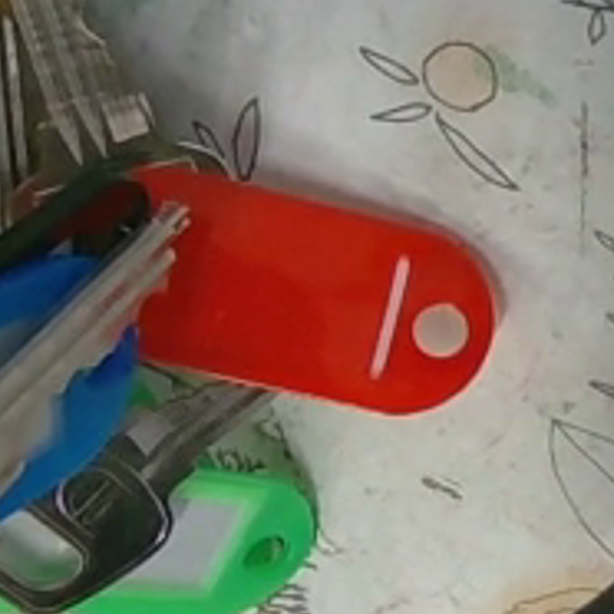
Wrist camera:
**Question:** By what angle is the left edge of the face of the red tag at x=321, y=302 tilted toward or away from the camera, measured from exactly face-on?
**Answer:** away from the camera by 7 deg

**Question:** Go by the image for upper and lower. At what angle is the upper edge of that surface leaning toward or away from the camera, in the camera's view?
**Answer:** toward the camera by 1 deg

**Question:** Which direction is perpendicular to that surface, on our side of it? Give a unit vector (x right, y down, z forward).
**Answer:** [-0.14, 0.03, -0.99]

